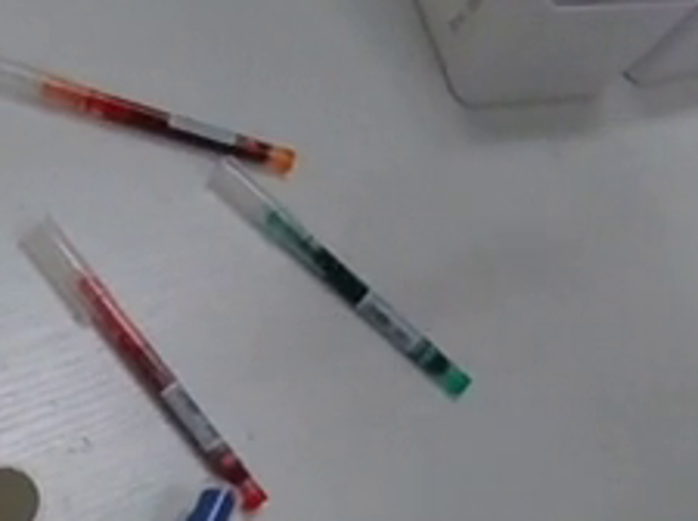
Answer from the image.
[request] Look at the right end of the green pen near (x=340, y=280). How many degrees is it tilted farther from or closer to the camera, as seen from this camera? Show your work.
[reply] Ends: right (x=464, y=391); left (x=215, y=168)
Axis, left to right (right, down, forward): x=0.75, y=0.66, z=-0.04
Result: 2° closer
